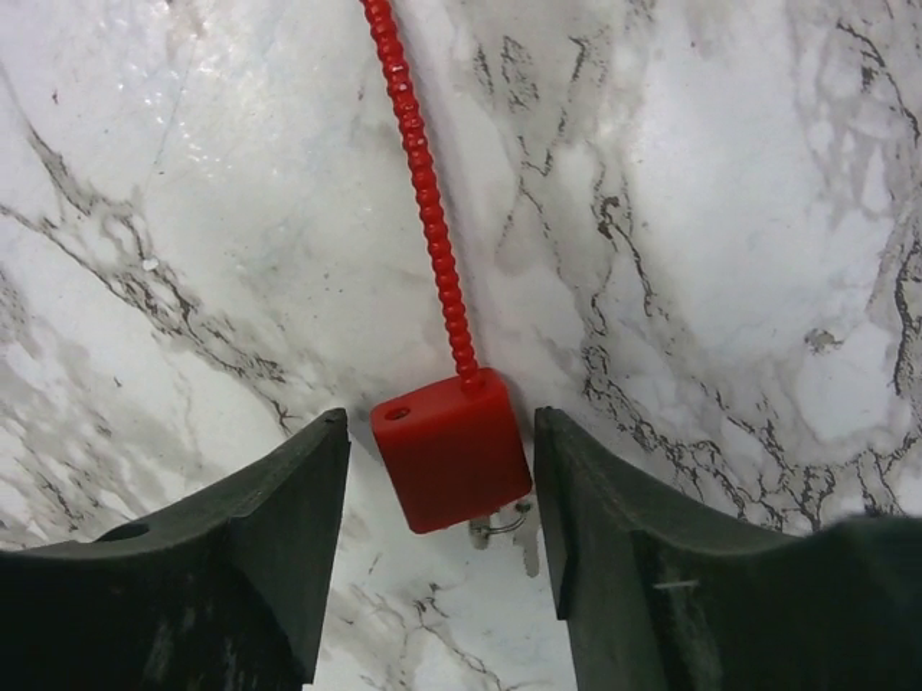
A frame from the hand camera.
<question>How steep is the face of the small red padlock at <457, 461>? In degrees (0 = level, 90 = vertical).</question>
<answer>15°</answer>
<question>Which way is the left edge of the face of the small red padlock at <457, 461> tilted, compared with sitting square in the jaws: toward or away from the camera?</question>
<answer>Toward</answer>
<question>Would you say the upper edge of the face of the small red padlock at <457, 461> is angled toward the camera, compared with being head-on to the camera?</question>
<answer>Yes</answer>
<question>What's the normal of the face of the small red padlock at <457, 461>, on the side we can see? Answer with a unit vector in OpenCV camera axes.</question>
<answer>x=0.13, y=0.28, z=-0.95</answer>
